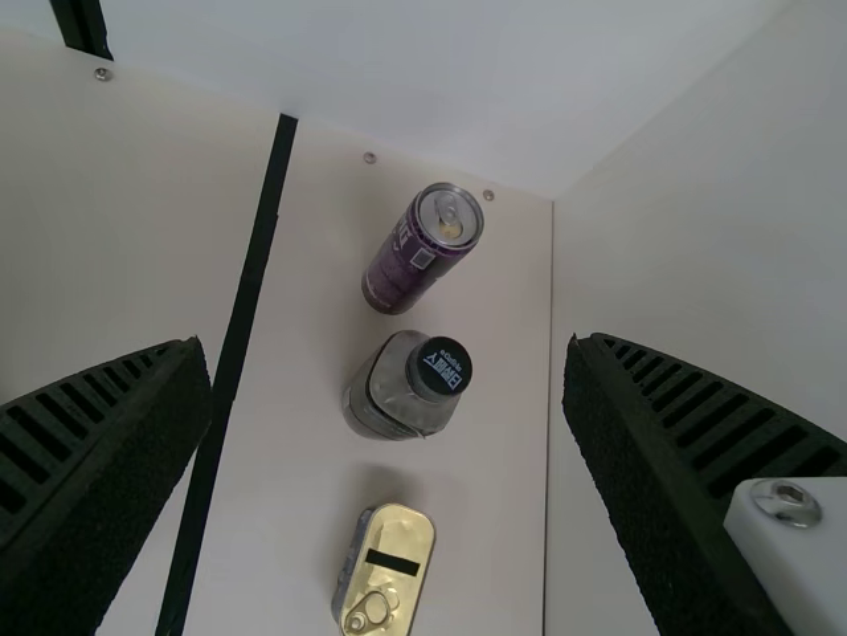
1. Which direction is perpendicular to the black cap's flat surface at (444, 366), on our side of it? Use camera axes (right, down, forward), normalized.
(0.31, -0.31, -0.90)
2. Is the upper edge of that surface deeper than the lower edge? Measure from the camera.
Yes
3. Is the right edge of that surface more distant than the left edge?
Yes
